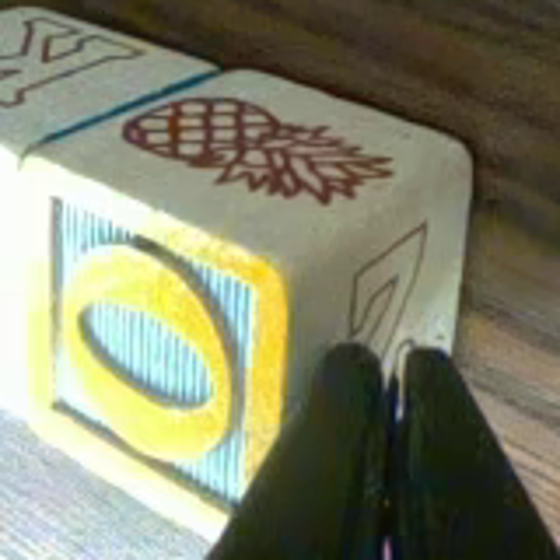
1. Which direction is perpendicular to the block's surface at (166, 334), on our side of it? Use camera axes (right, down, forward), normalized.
(-0.57, 0.39, -0.72)
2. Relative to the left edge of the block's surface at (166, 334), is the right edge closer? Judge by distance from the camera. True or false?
True.
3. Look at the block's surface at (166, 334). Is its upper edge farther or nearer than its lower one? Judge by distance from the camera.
Nearer.
